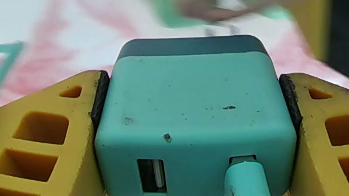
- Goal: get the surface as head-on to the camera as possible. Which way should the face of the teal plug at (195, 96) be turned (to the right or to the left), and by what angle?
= Turn it right by 3 degrees
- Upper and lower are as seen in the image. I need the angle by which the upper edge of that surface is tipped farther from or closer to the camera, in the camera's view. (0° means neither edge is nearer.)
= Farther by 46 degrees
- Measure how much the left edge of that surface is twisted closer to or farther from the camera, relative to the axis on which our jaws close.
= Farther by 3 degrees
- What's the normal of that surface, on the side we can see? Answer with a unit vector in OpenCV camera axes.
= [-0.06, -0.72, -0.69]
